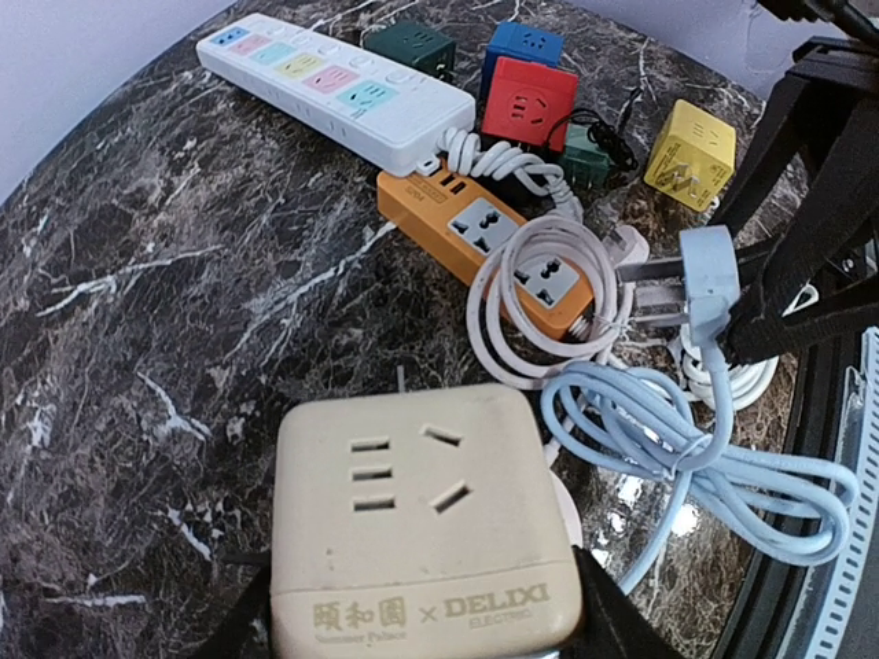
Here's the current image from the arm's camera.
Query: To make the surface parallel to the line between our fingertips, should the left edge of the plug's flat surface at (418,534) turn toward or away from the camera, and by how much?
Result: turn it 1 deg away from the camera
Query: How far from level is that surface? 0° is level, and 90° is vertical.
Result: 20 deg
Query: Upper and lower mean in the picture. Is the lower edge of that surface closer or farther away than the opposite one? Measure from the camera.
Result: closer
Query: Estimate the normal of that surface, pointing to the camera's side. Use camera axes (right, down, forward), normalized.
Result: (0.01, -0.70, -0.72)
